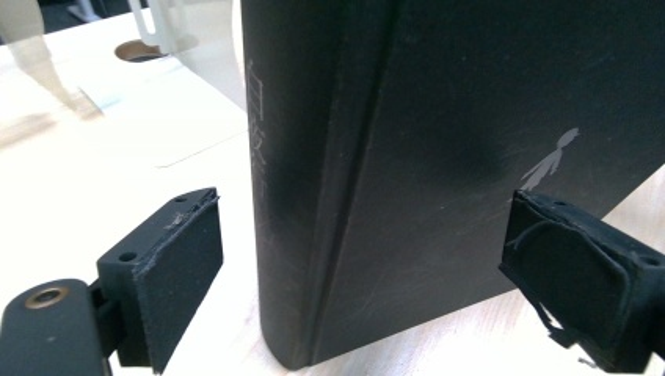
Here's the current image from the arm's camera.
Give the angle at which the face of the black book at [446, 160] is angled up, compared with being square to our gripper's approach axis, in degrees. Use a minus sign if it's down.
-26
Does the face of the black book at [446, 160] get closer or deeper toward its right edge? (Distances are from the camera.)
Deeper
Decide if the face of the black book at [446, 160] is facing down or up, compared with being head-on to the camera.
Down
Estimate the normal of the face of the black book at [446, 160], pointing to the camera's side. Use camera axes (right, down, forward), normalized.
x=0.38, y=0.64, z=-0.67
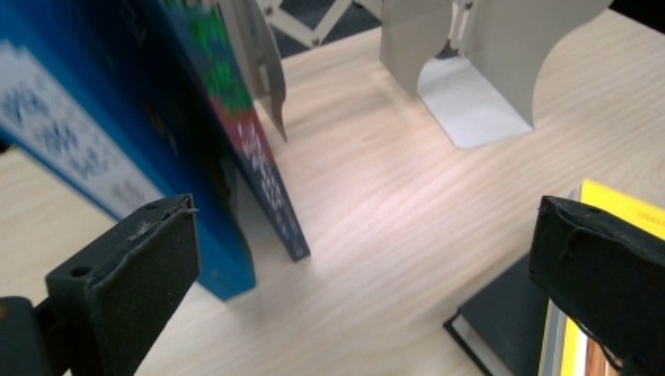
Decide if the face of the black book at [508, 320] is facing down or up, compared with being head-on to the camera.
Up
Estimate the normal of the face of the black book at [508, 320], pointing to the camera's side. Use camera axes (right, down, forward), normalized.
x=-0.04, y=-0.58, z=-0.81
